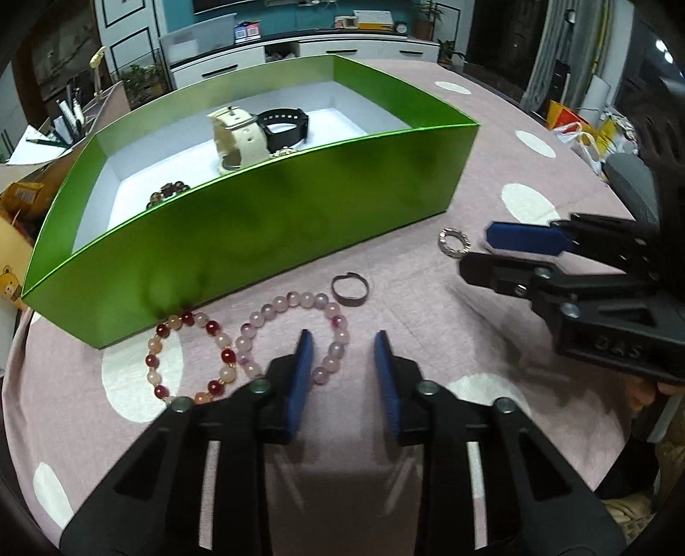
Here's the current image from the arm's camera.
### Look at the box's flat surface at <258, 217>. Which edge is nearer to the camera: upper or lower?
the upper edge

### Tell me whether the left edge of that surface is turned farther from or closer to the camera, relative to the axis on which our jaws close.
closer

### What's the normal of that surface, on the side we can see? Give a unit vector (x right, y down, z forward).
(0.44, 0.78, -0.45)

